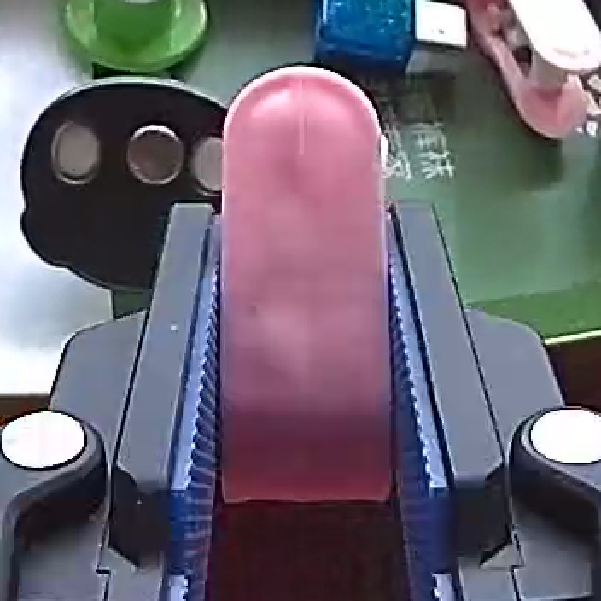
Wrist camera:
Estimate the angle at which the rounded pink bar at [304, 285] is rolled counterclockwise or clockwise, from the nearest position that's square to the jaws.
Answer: 3 deg counterclockwise
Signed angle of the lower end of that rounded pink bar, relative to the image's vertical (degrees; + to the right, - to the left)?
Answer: 3
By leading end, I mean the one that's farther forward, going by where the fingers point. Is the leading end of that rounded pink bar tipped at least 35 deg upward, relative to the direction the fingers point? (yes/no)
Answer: Yes
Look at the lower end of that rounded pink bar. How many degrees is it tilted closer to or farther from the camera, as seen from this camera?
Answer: 10 deg closer to the camera
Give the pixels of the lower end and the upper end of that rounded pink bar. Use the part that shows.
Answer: [314, 503] and [295, 67]
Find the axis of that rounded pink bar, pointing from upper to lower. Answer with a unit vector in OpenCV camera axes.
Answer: x=0.04, y=0.99, z=-0.15
